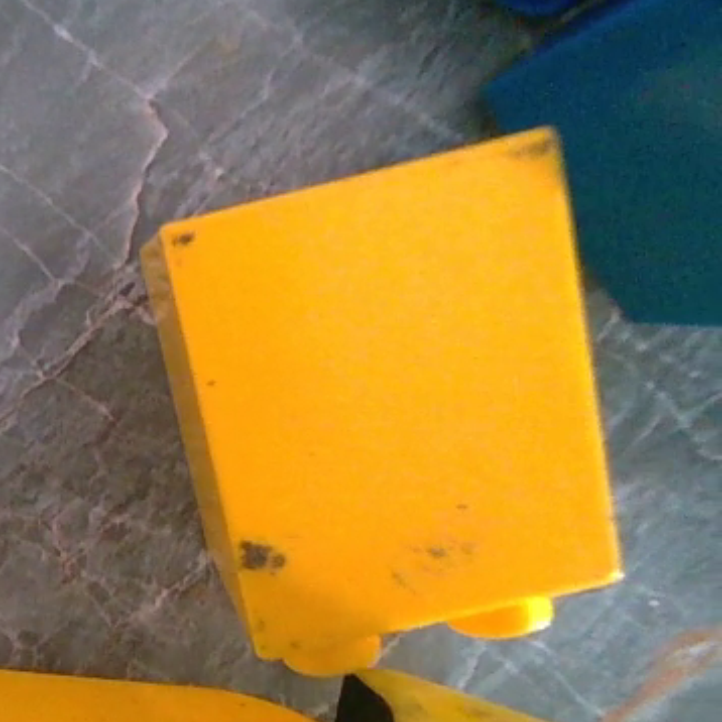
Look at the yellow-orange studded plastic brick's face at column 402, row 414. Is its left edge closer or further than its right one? closer
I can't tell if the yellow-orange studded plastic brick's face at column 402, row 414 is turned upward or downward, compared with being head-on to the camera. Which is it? downward
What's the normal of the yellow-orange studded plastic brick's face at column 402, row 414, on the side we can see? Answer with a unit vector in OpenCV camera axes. x=0.31, y=0.08, z=-0.95
